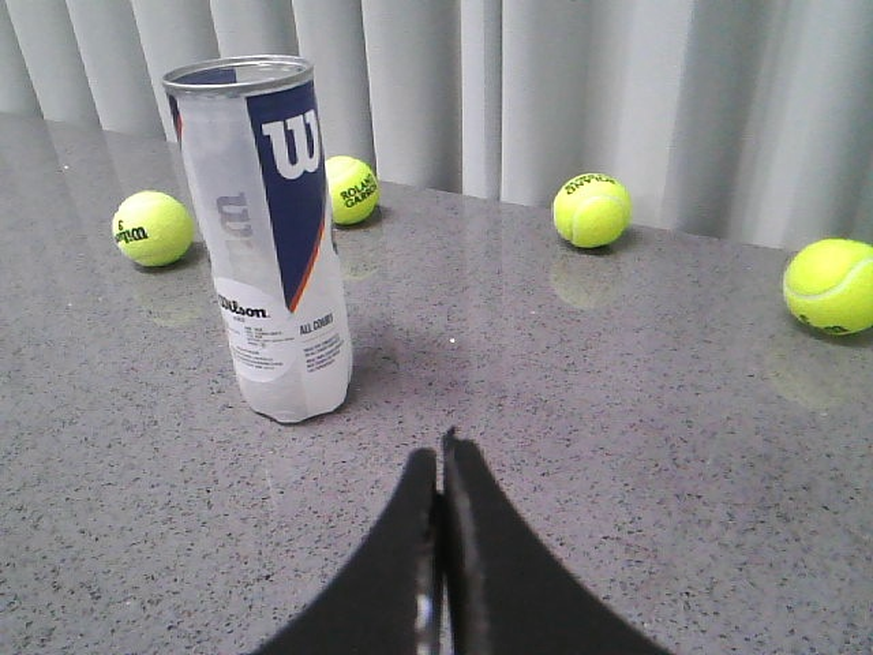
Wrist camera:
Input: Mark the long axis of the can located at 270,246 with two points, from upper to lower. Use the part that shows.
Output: 232,58 and 304,420
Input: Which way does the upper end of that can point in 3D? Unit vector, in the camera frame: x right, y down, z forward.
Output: (-0.03, -0.80, -0.60)
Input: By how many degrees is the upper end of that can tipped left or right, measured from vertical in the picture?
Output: 11° left
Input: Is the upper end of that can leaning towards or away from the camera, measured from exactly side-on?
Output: Towards the camera
